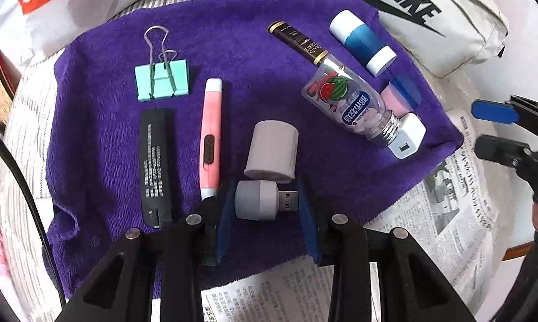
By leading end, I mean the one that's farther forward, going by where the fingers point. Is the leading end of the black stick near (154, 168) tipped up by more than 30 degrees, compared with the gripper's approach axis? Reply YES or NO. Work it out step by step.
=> Ends: upper (154, 108); lower (160, 228)
Axis, lower to upper (right, down, forward): (-0.21, -0.95, 0.24)
Fingers: (-0.02, -0.41, 0.91)
Result: YES
